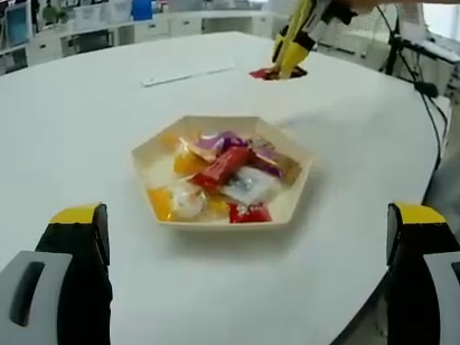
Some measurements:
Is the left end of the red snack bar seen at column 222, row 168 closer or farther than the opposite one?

Closer

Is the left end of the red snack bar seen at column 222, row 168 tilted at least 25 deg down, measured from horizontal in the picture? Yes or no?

Yes

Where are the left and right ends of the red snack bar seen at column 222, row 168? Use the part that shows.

column 196, row 188 and column 249, row 147

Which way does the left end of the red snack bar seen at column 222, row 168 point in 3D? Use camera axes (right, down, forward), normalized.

(-0.60, 0.51, -0.62)

